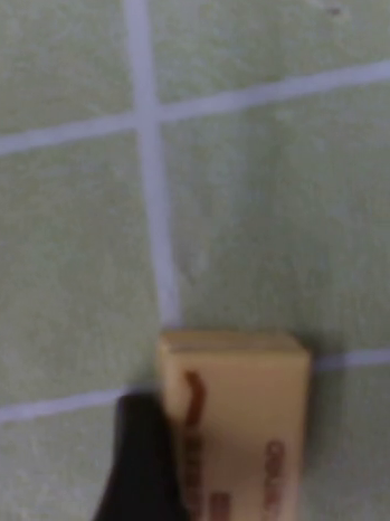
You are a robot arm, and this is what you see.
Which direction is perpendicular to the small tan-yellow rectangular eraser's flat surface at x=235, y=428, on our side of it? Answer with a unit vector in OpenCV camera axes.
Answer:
[0.22, 0.28, -0.93]
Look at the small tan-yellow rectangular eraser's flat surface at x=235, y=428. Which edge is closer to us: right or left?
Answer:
The left edge.
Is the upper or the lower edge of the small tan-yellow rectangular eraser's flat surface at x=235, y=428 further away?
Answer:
The lower edge.
